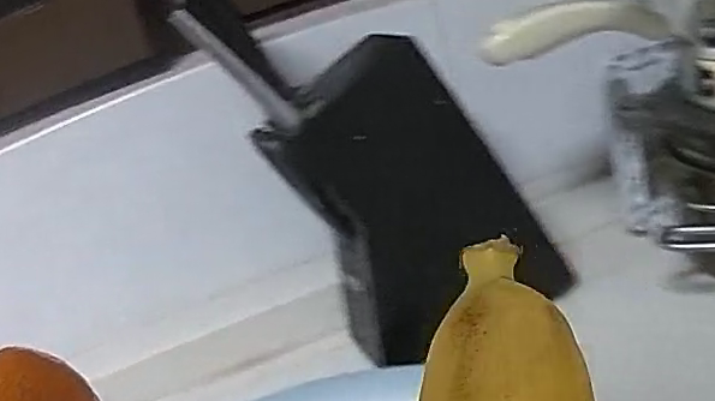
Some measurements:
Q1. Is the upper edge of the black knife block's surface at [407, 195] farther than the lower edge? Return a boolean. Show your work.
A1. Normal (right, down, forward): x=0.29, y=0.25, z=-0.92
Result: false

